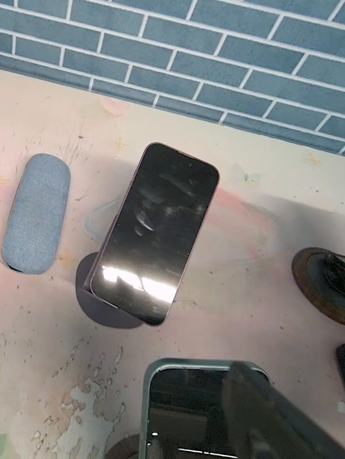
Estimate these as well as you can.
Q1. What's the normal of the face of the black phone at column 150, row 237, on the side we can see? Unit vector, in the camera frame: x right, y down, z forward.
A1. x=0.22, y=-0.08, z=-0.97

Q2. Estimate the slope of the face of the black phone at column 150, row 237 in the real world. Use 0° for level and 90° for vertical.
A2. 34°

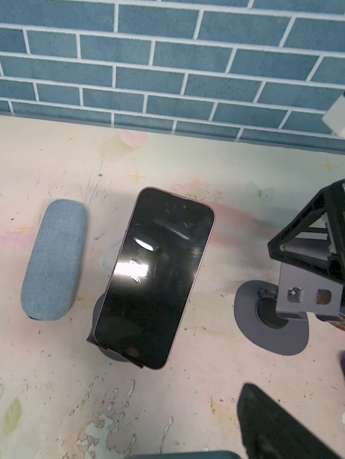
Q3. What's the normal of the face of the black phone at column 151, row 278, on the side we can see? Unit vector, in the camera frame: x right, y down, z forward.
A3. x=0.06, y=-0.07, z=-1.00

